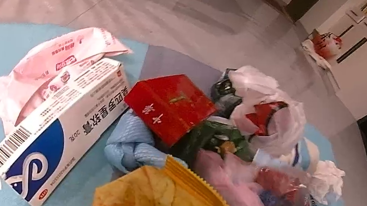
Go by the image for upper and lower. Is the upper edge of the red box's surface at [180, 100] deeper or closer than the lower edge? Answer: Deeper.
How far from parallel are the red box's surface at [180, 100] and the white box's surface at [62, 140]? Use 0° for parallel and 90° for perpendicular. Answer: 58 degrees.
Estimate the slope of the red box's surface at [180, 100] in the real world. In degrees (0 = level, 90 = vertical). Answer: 18 degrees.
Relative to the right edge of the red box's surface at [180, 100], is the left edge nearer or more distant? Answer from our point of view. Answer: Nearer.
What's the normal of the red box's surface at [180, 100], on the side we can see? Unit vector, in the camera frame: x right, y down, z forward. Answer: x=0.56, y=-0.71, z=-0.43
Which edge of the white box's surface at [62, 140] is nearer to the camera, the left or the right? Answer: Left.
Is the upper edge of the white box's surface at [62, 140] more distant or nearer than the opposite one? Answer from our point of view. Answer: Nearer.
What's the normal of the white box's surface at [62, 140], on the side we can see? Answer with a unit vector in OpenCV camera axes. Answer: x=0.87, y=0.21, z=-0.45
